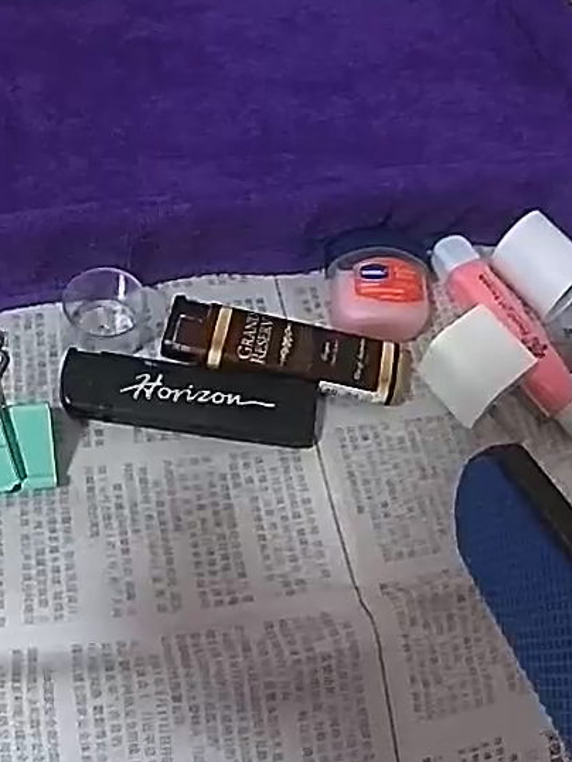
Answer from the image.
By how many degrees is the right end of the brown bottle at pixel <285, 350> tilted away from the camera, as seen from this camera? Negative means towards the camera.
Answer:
3
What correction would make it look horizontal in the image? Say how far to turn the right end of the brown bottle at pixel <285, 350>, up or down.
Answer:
turn it 12 degrees up
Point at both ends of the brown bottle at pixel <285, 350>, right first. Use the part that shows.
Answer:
<406, 376> and <163, 323>
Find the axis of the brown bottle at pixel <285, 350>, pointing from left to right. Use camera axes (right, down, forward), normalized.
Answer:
[0.97, 0.22, 0.07]
